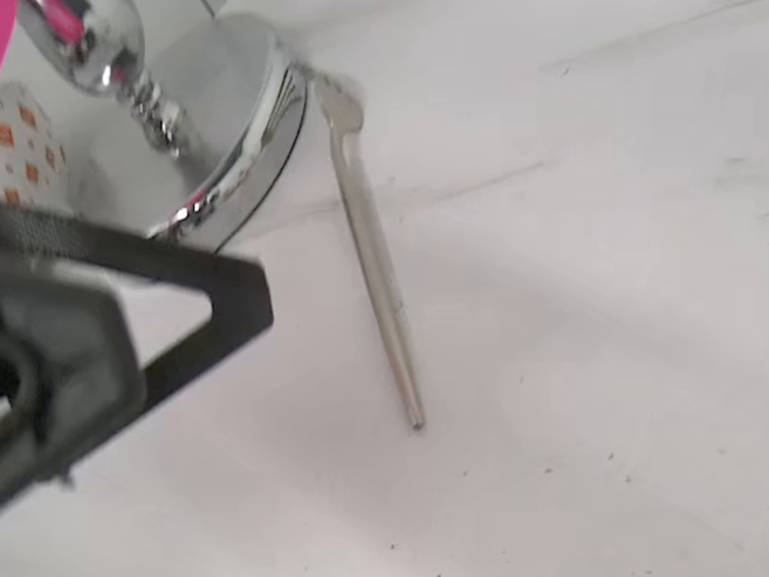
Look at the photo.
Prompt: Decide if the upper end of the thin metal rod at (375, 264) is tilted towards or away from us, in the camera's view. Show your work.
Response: Ends: upper (324, 70); lower (419, 430)
Axis, lower to upper (right, down, forward): (-0.19, -0.62, 0.76)
Result: away

